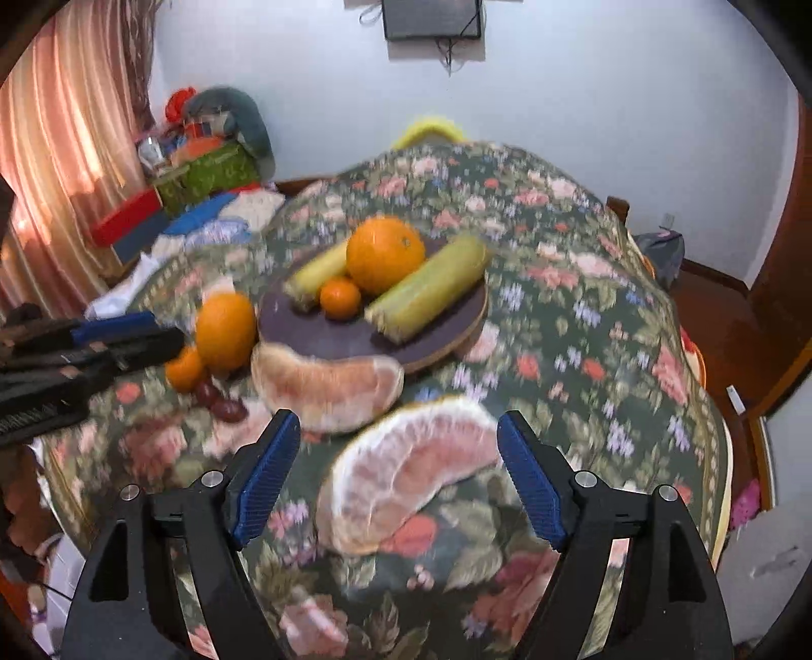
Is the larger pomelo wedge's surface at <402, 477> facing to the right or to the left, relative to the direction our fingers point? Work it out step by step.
Normal (right, down, forward): [0.25, -0.44, -0.86]
Fingers: [-0.03, -0.23, 0.97]
Result: right

